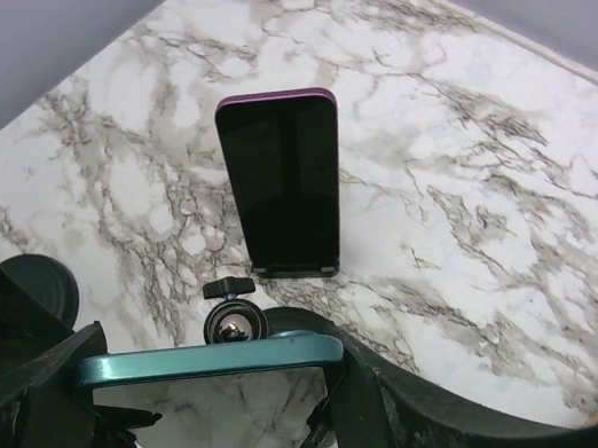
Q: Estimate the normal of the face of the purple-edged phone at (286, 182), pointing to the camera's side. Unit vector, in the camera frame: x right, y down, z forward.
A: (-0.03, 0.72, -0.70)
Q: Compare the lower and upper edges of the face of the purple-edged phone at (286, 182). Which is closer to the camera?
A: the upper edge
